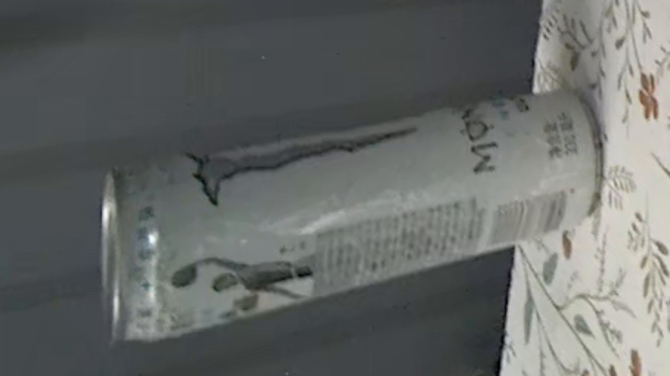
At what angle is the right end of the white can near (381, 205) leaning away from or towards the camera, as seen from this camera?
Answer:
Away from the camera by 12 deg.
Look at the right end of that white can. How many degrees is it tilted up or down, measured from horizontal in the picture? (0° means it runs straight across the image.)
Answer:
Up by 14 deg.
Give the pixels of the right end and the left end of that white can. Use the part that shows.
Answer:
(601, 148) and (102, 277)
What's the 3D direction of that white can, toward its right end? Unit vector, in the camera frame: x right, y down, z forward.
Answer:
[0.97, -0.16, 0.17]
